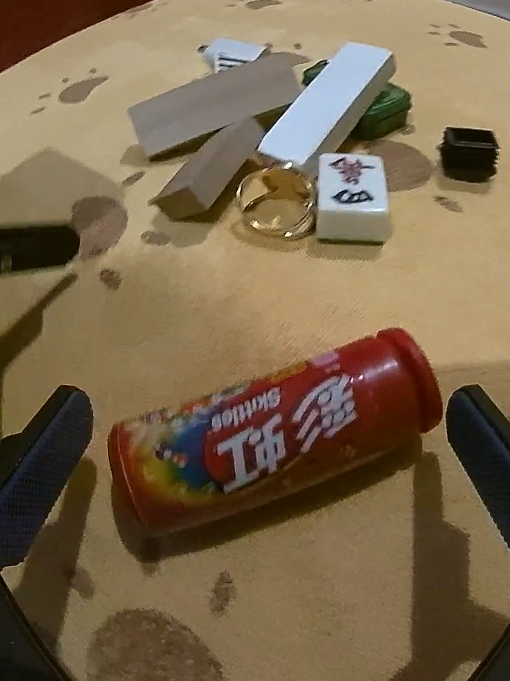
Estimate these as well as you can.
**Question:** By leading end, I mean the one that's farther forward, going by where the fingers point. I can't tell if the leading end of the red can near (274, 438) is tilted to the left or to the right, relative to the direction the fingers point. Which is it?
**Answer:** to the right

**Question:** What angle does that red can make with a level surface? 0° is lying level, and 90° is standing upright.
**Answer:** 1°

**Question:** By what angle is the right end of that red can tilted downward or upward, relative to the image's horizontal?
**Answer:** 22° upward

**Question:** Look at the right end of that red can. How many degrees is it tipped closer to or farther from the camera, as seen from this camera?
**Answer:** 4° farther from the camera

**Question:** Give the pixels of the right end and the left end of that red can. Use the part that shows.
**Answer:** (430, 366) and (112, 493)

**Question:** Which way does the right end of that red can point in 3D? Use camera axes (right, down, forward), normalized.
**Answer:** [0.93, -0.36, 0.10]

